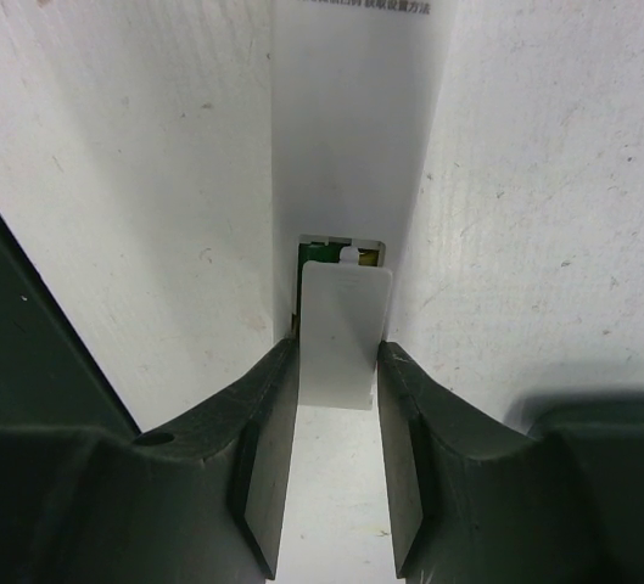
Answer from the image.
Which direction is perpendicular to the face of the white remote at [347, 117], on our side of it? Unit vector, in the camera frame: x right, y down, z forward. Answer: (-0.04, 0.66, -0.75)
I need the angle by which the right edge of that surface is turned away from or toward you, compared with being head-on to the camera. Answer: 0 degrees
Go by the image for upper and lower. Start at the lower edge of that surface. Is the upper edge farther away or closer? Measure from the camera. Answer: Closer
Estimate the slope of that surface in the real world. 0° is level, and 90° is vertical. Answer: 0 degrees
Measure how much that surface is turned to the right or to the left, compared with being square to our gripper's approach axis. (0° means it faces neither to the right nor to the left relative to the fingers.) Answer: 0 degrees
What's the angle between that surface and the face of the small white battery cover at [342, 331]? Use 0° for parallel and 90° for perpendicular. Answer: 4 degrees
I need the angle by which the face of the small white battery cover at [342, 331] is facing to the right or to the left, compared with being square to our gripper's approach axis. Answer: 0 degrees
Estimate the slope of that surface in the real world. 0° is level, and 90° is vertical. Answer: 4 degrees
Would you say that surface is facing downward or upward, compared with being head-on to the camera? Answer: Downward
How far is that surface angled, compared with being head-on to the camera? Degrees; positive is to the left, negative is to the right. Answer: 0
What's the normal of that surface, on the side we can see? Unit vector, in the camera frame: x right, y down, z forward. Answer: (-0.03, 0.60, -0.80)
